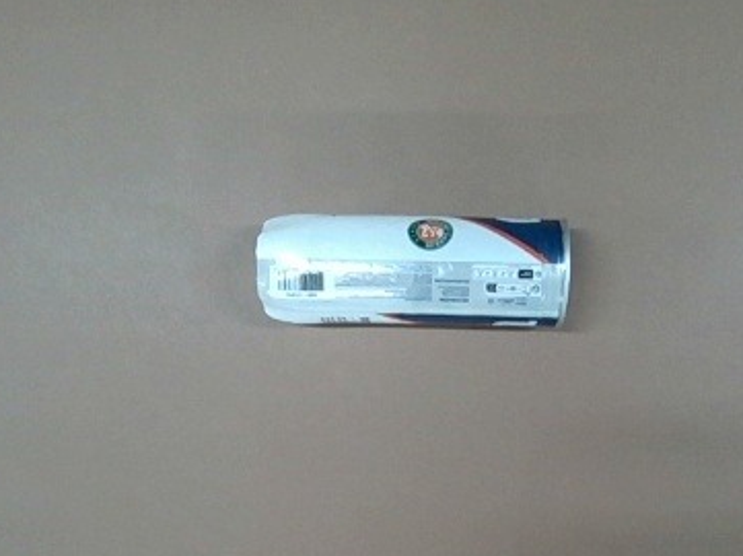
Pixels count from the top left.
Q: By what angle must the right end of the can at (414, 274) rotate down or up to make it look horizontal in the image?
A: Turn it up by 1 degree.
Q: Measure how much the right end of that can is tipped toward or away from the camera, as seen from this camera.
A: Toward the camera by 3 degrees.
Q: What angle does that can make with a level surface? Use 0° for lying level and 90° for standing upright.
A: 1 degree.
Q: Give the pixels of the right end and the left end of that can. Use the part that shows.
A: (569, 277) and (257, 271)
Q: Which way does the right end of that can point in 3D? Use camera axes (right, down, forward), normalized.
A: (0.99, 0.01, -0.10)
